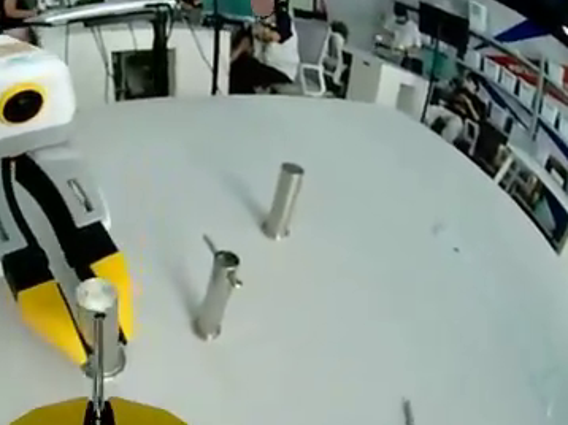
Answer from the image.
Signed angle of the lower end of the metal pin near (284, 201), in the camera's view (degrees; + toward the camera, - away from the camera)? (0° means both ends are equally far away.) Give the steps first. Ends: lower (273, 238); upper (294, 164)
Axis, upper to lower (right, down, forward): x=-0.27, y=0.81, z=0.52
Result: -30
